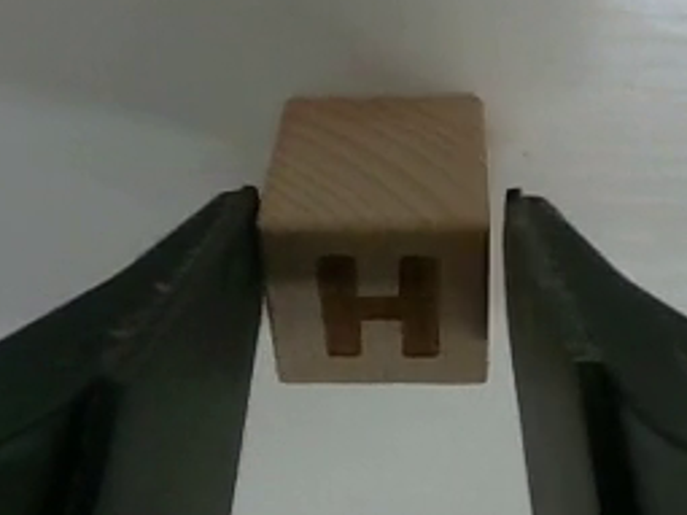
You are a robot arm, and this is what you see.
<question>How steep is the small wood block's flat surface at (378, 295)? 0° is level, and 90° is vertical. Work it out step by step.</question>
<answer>Normal (right, down, forward): [-0.05, 0.66, -0.75]
Up: [-0.08, 0.66, -0.75]
Result: 2 deg</answer>
